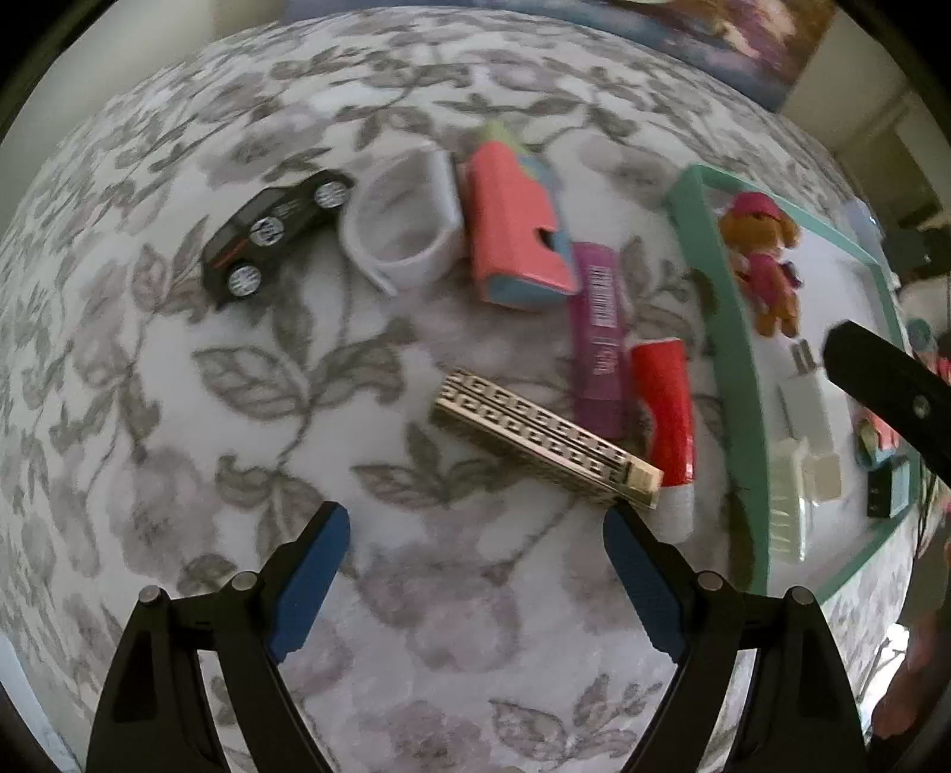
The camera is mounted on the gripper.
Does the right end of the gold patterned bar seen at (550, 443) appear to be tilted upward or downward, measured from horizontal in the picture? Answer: Down.
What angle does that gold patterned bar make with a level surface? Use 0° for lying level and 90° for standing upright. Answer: 0 degrees.
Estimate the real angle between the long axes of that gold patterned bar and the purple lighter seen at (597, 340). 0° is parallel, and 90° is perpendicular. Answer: 69 degrees.
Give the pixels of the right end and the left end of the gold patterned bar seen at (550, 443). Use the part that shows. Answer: (658, 499) and (440, 388)
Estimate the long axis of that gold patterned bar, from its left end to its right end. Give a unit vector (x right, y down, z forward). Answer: (0.89, 0.45, 0.00)
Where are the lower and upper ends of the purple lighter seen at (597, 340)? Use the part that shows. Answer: (594, 438) and (594, 241)
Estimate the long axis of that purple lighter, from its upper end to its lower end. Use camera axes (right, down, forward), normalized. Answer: (-0.10, 0.97, -0.20)
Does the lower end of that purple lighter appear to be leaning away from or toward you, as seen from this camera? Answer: Toward.
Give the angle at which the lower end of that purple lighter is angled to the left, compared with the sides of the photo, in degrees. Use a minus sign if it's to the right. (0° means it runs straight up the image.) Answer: 0
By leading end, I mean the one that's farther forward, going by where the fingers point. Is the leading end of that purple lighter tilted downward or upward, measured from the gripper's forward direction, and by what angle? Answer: Up by 66 degrees.
